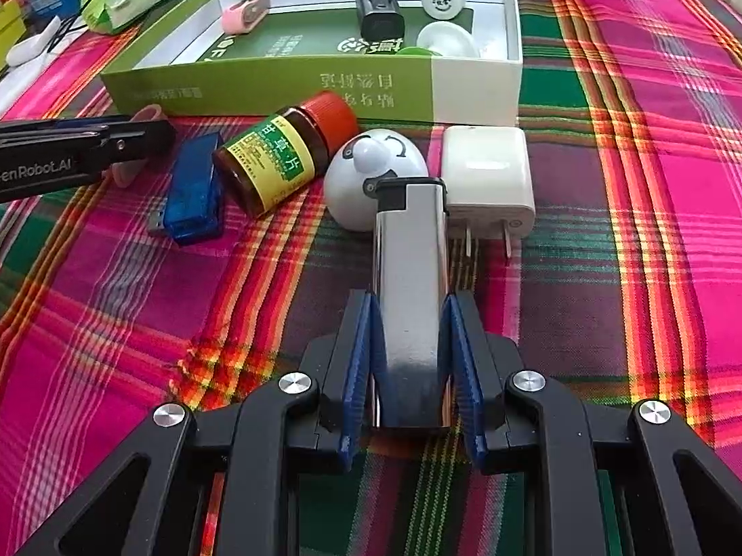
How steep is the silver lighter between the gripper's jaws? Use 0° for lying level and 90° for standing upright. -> 14 deg
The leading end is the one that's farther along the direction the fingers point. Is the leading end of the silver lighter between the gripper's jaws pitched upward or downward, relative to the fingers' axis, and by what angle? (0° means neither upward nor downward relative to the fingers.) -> up by 48 deg
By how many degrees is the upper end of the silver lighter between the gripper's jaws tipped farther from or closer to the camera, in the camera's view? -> farther by 13 deg
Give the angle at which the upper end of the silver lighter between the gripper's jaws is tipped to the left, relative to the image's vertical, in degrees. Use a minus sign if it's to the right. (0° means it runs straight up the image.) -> 1
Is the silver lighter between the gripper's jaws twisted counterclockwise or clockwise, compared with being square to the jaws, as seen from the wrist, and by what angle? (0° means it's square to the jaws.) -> 0 deg
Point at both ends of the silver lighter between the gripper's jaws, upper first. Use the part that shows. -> (409, 177) and (411, 430)
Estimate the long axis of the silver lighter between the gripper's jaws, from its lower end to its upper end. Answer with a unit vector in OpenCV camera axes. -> [0.03, -0.96, 0.27]
